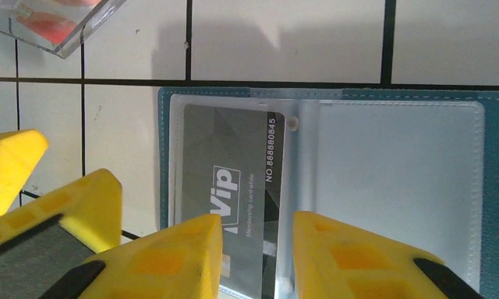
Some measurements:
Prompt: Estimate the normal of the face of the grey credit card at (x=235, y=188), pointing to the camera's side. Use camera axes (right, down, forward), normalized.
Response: (-0.52, 0.17, -0.84)

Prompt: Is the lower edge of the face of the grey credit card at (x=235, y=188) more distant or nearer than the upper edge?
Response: more distant

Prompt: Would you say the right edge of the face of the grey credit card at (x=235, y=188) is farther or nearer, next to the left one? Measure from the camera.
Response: nearer

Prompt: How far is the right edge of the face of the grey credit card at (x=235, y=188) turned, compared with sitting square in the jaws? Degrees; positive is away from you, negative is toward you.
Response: -31

